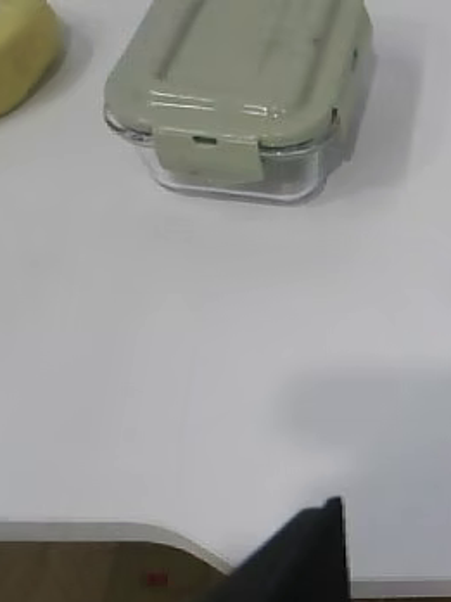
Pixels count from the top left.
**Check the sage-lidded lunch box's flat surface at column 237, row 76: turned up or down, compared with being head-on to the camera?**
Up

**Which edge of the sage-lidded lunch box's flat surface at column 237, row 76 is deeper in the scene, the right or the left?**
Left

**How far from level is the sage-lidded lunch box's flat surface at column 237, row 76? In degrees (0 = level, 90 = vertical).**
2 degrees

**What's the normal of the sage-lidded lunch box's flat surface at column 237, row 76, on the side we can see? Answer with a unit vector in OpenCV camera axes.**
(-0.14, -0.65, -0.75)

